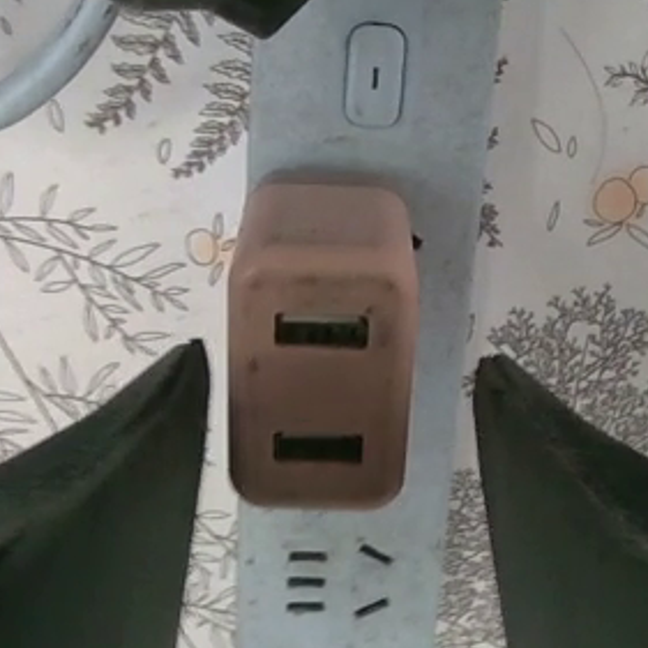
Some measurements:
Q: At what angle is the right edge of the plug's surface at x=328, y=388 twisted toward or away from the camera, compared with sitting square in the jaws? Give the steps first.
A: Normal (right, down, forward): (0.02, 0.30, -0.95)
Line between the fingertips: (1.00, 0.01, -0.03)
Result: Away by 3°.
